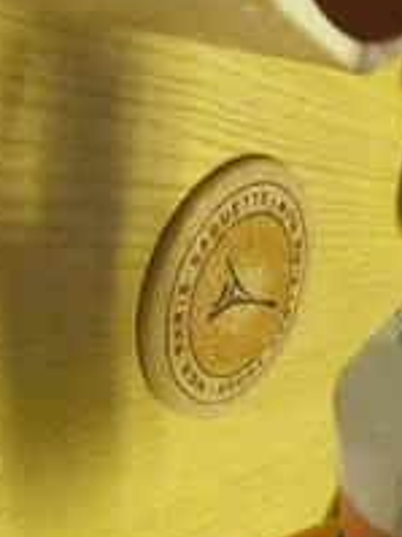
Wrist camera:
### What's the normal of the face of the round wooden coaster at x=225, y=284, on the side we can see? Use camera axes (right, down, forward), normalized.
[0.78, 0.19, -0.60]

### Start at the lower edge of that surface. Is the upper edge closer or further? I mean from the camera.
closer

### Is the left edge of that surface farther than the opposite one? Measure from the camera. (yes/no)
no

